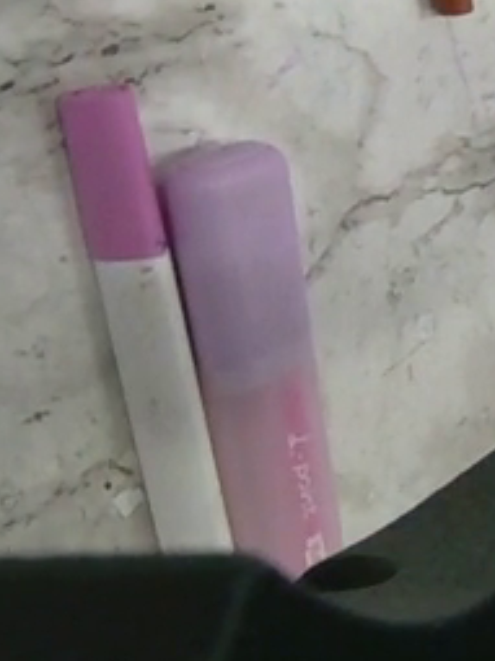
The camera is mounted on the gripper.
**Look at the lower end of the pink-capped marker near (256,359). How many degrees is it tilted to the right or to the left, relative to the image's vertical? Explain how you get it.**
Ends: lower (294,576); upper (219,145)
Result: right by 10°

